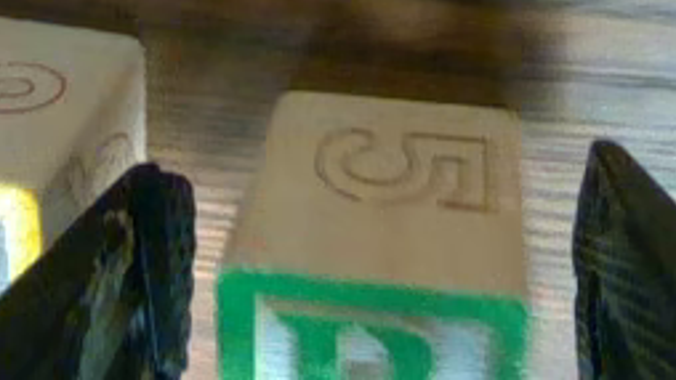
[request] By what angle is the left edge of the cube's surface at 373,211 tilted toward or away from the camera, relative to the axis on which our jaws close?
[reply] Toward by 1°
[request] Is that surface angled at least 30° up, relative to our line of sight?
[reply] Yes
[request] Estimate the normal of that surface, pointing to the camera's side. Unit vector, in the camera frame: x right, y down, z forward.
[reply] (0.02, -0.73, -0.68)
